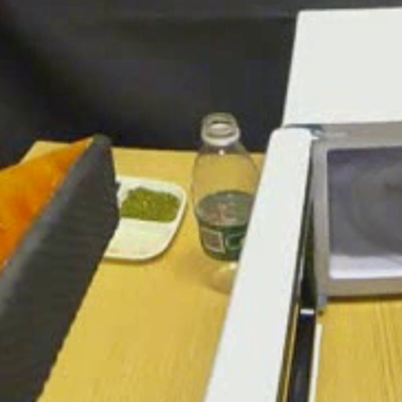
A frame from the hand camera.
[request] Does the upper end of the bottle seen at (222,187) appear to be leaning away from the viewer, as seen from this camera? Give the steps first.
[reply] Ends: upper (224,113); lower (222,261)
Axis, lower to upper (right, down, forward): [0.02, -0.88, -0.47]
Result: No
